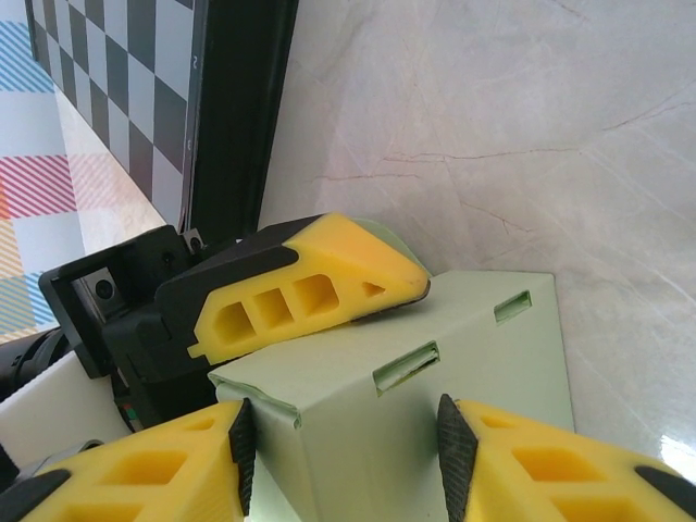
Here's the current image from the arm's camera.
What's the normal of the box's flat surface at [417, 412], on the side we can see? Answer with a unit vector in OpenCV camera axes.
x=0.62, y=-0.03, z=-0.78
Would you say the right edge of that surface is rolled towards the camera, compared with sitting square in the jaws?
No.
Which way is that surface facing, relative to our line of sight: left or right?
Right.
